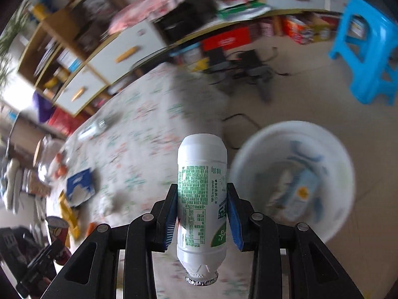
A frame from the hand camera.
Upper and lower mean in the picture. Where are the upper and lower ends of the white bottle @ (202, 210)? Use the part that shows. (201, 133) and (203, 285)
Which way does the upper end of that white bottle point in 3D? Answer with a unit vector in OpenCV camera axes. [0.00, -0.96, 0.28]
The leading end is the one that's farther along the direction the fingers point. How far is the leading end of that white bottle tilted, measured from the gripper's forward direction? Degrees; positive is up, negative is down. 59
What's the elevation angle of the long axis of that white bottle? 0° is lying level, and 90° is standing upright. 5°
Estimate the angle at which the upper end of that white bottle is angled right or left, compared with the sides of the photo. left by 1°
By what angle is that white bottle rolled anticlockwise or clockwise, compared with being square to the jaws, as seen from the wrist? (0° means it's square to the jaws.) anticlockwise by 1°
